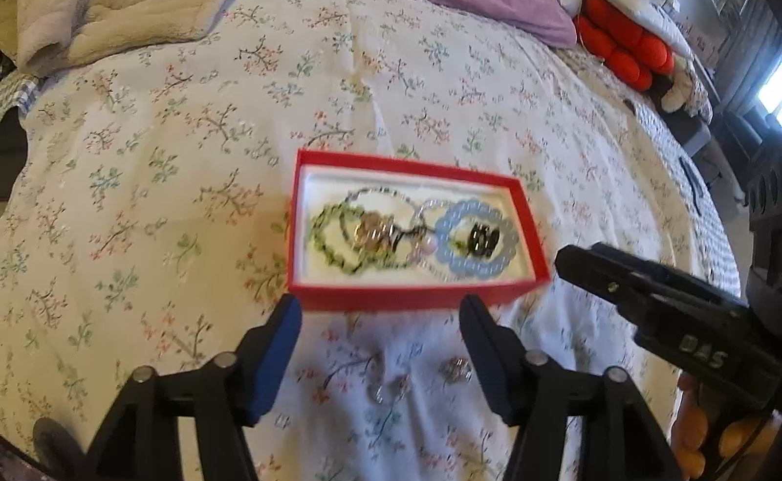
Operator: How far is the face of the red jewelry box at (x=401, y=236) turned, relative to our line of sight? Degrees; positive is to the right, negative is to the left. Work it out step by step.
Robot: Normal (right, down, forward): [0.31, -0.38, -0.87]
Result: 21
